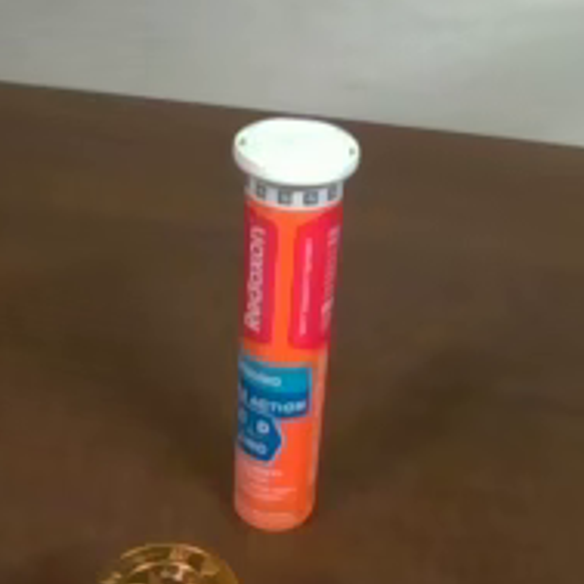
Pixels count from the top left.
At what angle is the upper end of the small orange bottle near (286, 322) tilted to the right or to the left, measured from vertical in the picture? 3 degrees right
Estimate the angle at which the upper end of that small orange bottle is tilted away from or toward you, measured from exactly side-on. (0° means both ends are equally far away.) 39 degrees toward
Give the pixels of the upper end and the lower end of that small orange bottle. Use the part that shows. (297, 119) and (275, 530)
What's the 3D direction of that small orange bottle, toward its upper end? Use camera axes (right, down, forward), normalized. [0.04, -0.82, -0.58]
